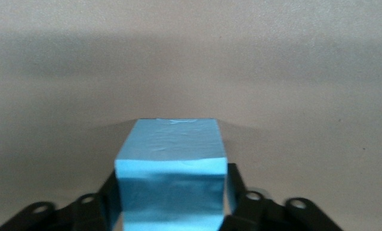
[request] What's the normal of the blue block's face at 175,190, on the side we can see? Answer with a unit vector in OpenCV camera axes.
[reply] x=0.03, y=0.31, z=-0.95
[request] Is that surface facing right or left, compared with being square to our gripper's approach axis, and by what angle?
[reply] 1° right
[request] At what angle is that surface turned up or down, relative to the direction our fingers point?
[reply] 5° down
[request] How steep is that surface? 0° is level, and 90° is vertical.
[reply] 3°
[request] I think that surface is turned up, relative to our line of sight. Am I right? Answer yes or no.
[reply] No
